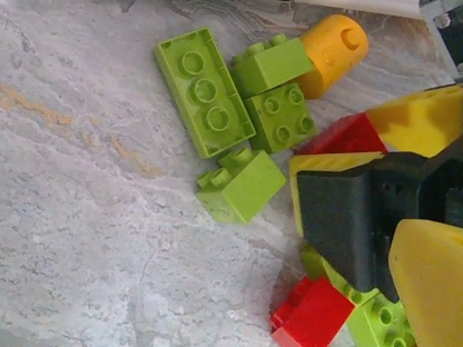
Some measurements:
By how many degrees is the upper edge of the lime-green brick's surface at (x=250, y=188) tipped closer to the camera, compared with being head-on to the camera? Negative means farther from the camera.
-3
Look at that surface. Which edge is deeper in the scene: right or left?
Right.
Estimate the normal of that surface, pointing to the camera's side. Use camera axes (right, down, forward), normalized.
(0.44, -0.07, -0.90)
